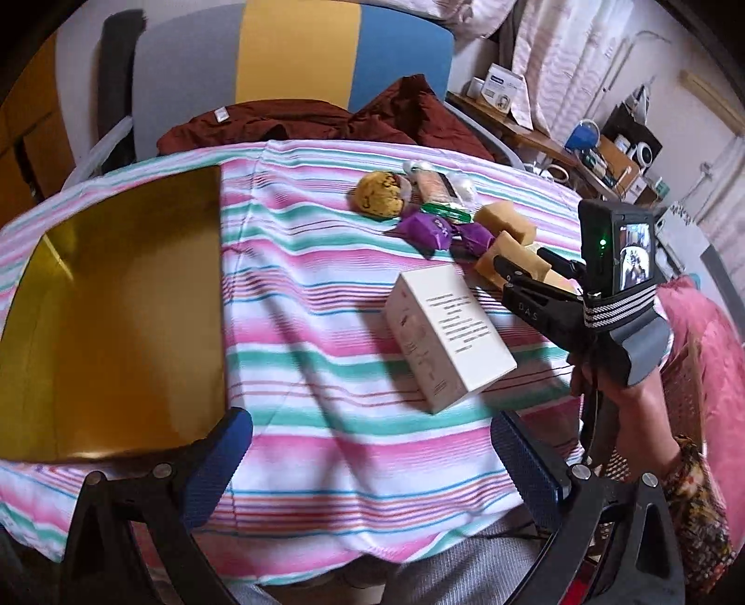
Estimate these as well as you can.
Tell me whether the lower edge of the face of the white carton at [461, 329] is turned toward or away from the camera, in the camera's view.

Toward

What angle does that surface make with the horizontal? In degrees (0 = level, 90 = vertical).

1°

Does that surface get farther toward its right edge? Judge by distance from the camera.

Yes

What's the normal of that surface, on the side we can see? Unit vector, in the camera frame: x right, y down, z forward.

x=0.21, y=-0.57, z=-0.79

